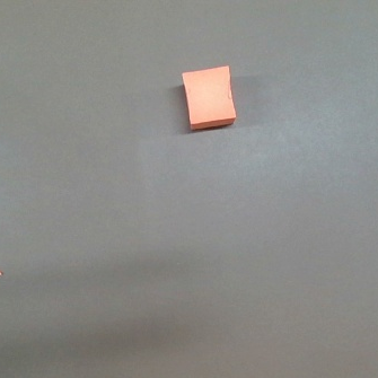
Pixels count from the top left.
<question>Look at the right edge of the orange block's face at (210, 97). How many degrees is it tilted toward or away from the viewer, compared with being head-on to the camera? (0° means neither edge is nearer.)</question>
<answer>6° toward</answer>
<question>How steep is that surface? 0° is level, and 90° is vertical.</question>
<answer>8°</answer>
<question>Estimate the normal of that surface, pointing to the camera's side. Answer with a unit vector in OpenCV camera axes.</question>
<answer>[-0.15, 0.11, -0.98]</answer>
